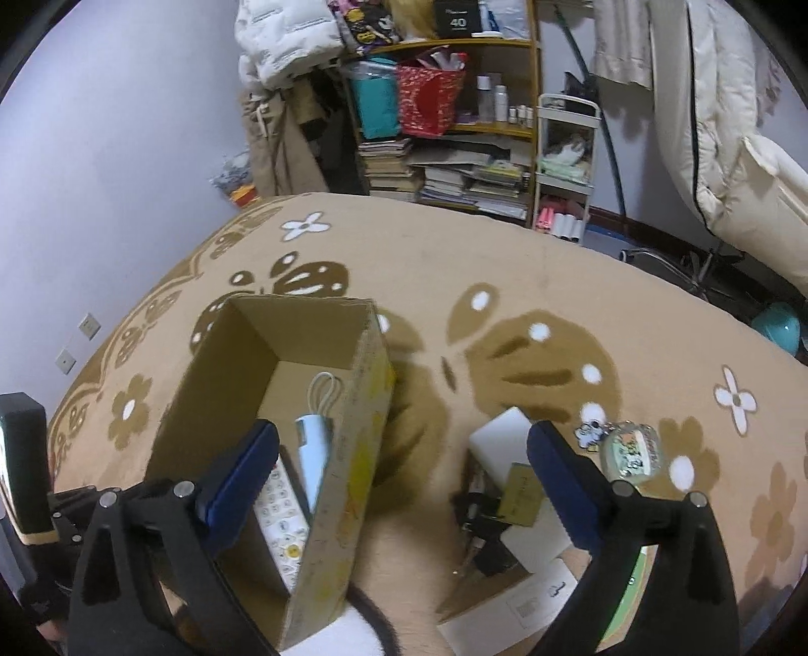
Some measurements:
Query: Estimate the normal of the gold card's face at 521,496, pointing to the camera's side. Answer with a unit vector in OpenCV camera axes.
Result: [-0.29, -0.21, -0.93]
